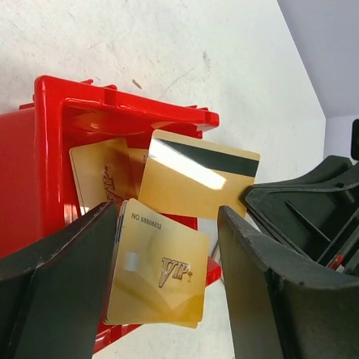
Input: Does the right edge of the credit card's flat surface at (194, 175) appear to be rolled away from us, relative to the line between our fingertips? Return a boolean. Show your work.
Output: Normal (right, down, forward): [0.41, 0.24, -0.88]
Line between the fingertips: [1.00, 0.01, 0.00]
Result: true
